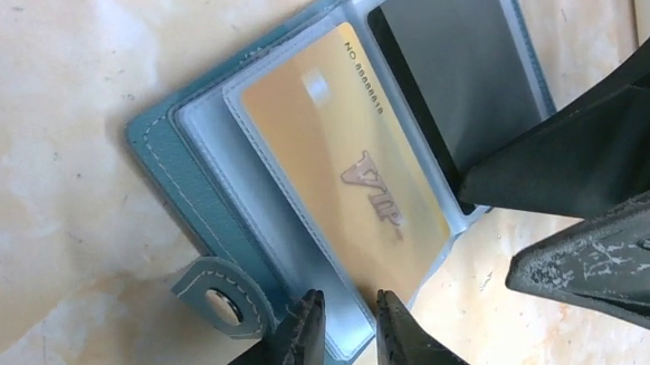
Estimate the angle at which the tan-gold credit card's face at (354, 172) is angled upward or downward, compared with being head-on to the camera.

Up by 5 deg.

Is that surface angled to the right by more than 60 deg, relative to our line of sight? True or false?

False.

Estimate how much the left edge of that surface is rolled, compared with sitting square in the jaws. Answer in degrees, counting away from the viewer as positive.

-38

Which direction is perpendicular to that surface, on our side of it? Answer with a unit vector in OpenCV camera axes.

x=0.57, y=-0.06, z=-0.82

